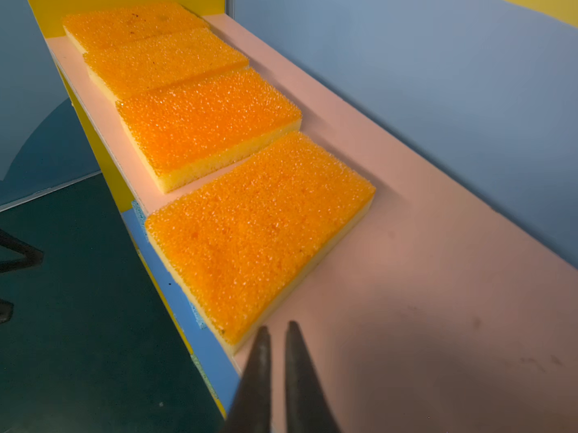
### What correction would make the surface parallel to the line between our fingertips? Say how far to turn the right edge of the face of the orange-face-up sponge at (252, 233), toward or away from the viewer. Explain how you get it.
Normal (right, down, forward): x=0.18, y=-0.57, z=-0.80
Line between the fingertips: x=1.00, y=-0.01, z=0.07
Result: turn it 8° toward the viewer

